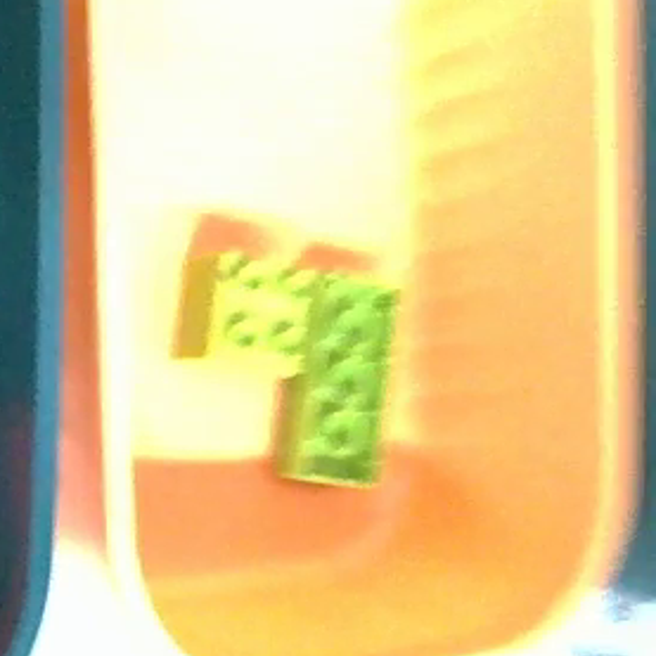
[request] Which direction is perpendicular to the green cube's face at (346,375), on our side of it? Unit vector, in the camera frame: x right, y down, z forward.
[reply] (0.70, 0.00, -0.71)
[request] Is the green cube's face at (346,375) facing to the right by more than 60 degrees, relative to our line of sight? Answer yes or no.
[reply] no
